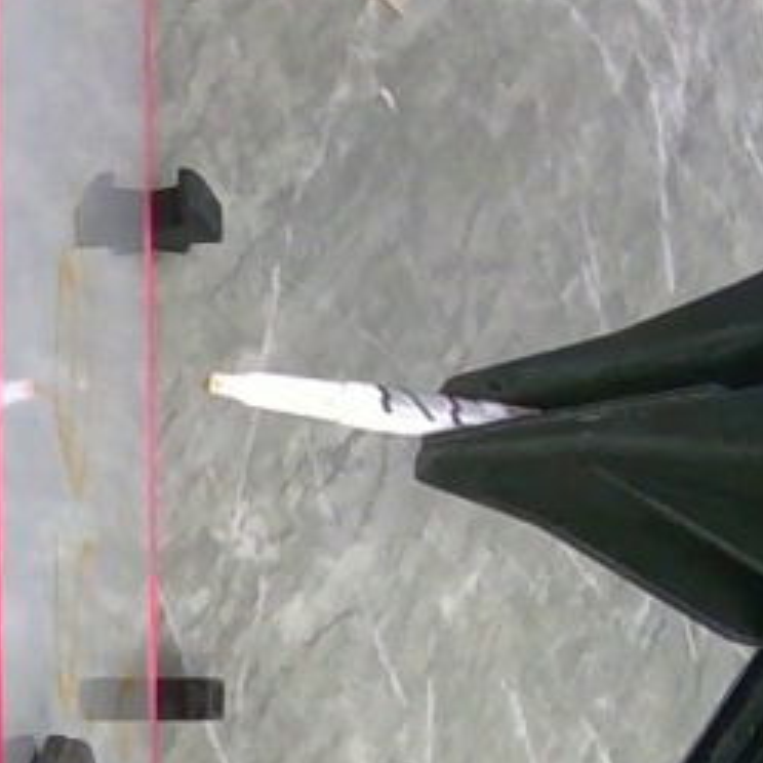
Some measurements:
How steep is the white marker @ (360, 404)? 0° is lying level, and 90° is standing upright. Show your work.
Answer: Ends: right (519, 423); left (206, 385)
Axis, left to right (right, down, forward): (0.98, 0.13, -0.12)
Up: (0.64, -0.17, -0.75)
Result: 44 degrees
